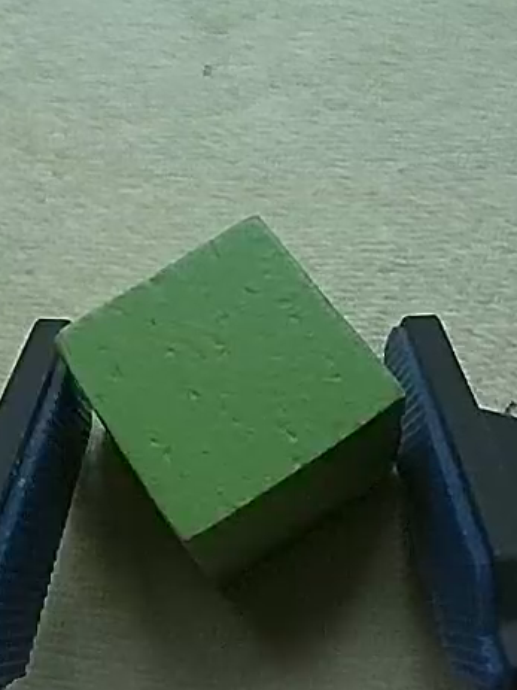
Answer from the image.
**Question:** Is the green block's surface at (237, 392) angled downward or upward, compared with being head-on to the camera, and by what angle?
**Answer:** Up by 23 degrees.

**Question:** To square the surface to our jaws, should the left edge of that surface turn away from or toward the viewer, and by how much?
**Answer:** Turn it toward the viewer by 5 degrees.

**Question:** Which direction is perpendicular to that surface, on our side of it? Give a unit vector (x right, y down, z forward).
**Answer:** (-0.07, -0.44, -0.89)

